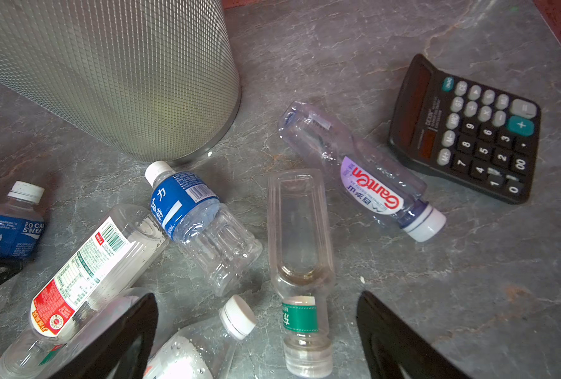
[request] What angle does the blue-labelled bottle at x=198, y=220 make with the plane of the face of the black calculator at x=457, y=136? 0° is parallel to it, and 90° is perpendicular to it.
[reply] 4 degrees.
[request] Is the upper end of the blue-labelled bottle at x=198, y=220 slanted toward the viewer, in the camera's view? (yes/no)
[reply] No.
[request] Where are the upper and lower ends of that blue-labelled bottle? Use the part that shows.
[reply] x=148, y=166 and x=247, y=271
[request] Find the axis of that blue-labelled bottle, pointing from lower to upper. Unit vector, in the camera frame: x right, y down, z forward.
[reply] x=-0.76, y=-0.61, z=0.19
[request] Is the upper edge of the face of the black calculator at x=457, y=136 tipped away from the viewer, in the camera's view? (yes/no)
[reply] Yes.
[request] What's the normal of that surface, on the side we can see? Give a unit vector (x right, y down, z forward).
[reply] x=0.05, y=-0.25, z=-0.97
